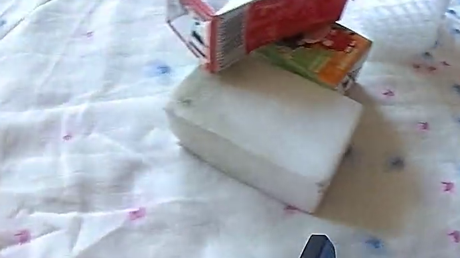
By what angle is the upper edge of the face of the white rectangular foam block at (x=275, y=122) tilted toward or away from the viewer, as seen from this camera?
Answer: 37 degrees away
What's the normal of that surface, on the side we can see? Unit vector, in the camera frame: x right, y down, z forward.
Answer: x=-0.01, y=-0.58, z=-0.81
